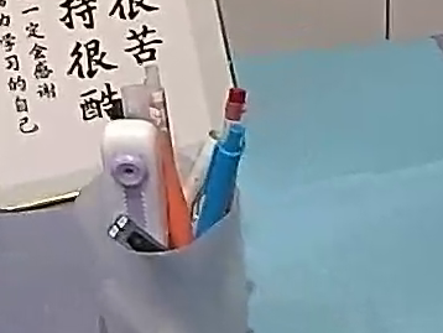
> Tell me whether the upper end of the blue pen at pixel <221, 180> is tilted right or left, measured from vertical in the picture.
Right.
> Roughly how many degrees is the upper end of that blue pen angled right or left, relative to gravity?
Right by 18 degrees.
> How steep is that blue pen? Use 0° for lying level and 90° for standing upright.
72 degrees.
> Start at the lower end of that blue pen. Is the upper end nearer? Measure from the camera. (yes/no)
Yes.
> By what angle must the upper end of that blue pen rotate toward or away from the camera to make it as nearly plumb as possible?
0 degrees.
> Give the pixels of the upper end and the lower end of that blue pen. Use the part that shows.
<238, 121> and <203, 239>
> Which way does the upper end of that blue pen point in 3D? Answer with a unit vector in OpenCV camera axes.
x=0.24, y=-0.80, z=-0.56
